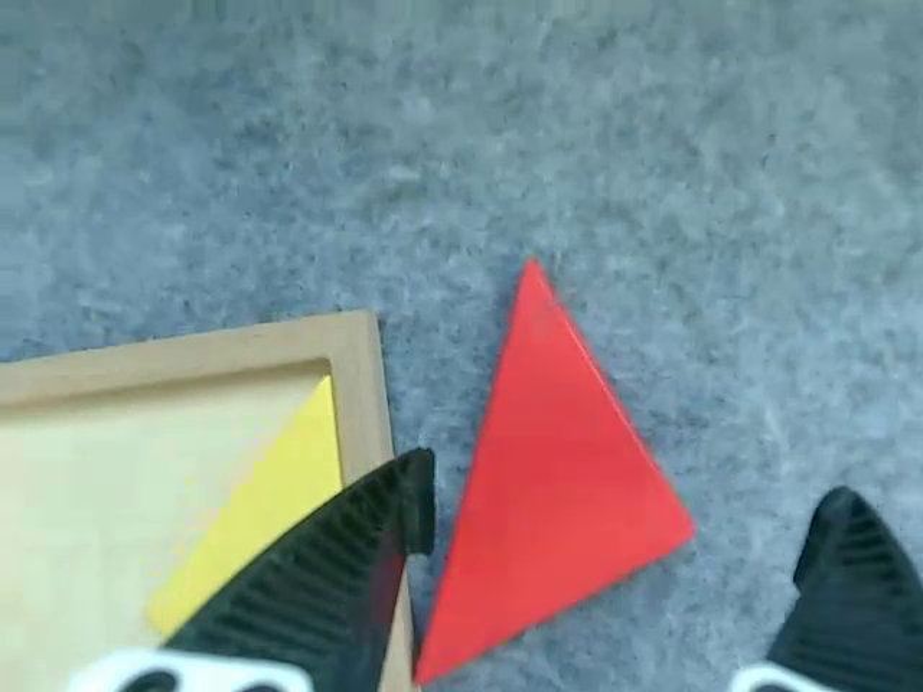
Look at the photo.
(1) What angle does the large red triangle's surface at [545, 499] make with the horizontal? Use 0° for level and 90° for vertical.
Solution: 1 deg.
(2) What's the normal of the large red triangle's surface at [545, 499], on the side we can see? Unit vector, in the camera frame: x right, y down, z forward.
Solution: x=-0.16, y=-0.07, z=-0.98
